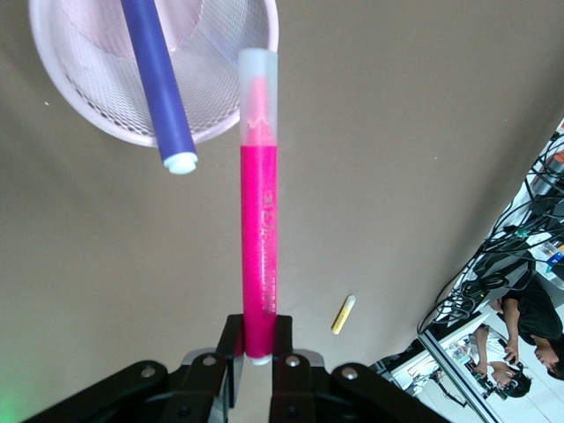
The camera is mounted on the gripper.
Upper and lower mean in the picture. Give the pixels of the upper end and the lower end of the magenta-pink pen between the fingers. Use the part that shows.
(x=257, y=49) and (x=260, y=364)
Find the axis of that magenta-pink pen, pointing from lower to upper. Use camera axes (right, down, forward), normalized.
[0.01, -0.98, -0.18]
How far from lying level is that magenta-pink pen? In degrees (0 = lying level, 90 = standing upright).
31 degrees.
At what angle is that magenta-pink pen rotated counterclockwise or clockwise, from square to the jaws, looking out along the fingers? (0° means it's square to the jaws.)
1 degree CW.
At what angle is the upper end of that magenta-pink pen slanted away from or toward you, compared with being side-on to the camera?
12 degrees toward.
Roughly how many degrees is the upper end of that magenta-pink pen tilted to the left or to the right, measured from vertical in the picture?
0 degrees.
